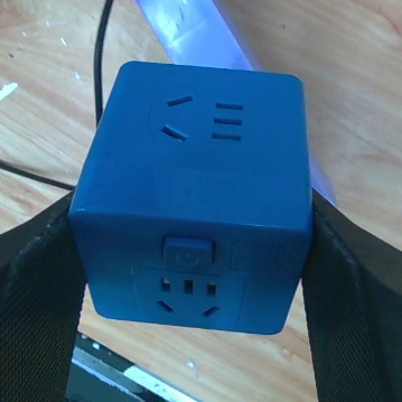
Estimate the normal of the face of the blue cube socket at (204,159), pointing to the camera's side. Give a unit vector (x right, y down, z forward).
x=0.02, y=-0.54, z=-0.84
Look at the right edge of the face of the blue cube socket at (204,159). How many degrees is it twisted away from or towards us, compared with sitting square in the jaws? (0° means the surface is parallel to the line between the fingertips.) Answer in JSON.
{"direction": "away", "degrees": 3}
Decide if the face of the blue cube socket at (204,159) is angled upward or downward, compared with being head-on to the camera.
up
